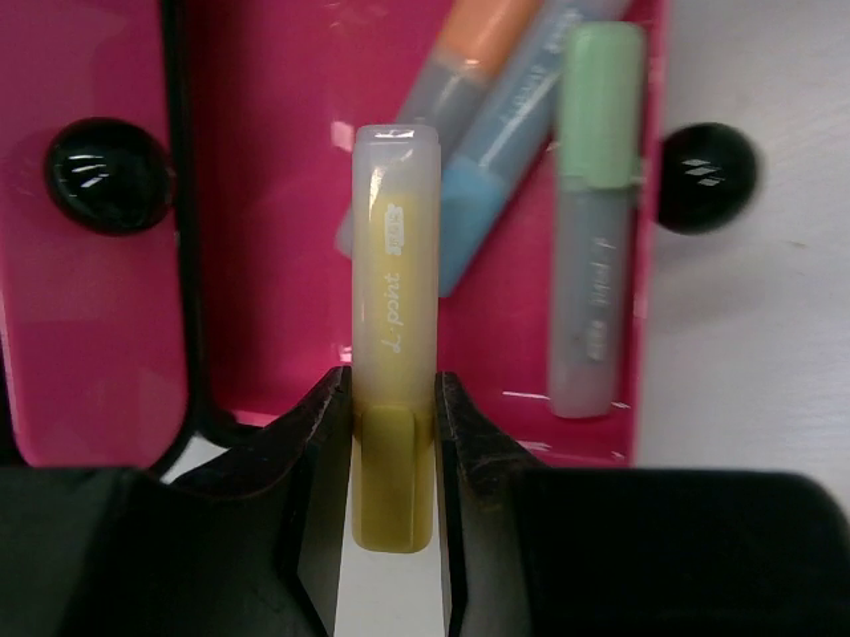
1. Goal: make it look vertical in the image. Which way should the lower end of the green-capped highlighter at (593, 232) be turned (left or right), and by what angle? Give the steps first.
Ends: lower (581, 419); upper (604, 21)
Result: Turn it right by 3°
